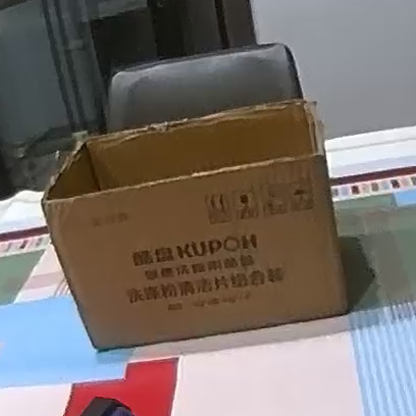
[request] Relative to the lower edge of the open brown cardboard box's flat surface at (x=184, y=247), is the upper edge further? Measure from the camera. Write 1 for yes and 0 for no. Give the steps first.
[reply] Normal (right, down, forward): x=-0.09, y=0.46, z=-0.88
Result: 0
